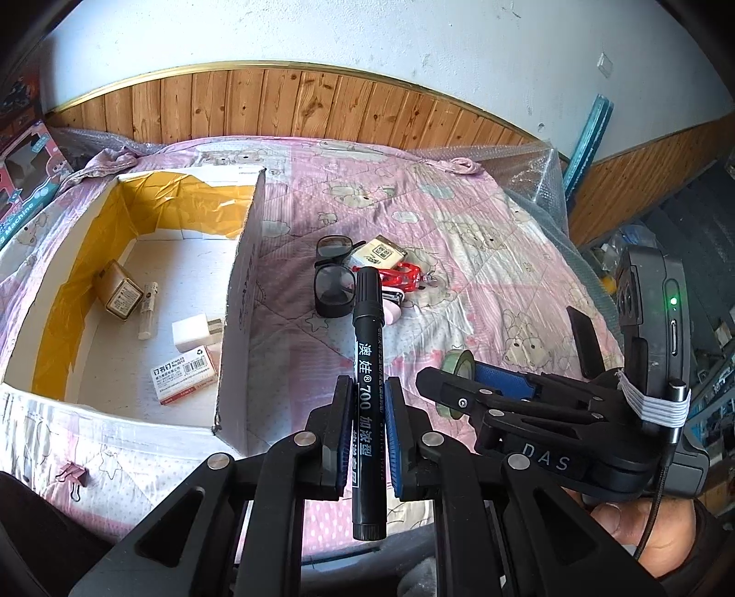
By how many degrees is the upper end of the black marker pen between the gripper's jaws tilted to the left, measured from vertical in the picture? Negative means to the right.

0

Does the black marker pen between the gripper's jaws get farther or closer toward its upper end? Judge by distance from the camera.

Farther

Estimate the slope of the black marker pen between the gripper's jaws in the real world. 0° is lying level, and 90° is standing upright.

5°

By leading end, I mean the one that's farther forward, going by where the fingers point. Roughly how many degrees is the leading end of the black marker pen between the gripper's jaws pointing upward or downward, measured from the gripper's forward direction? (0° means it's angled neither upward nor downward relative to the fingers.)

Up by 42°

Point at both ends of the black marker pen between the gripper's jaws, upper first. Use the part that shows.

(369,266) and (369,541)

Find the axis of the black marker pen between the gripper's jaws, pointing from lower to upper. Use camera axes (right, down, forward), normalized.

x=0.00, y=-0.82, z=0.57

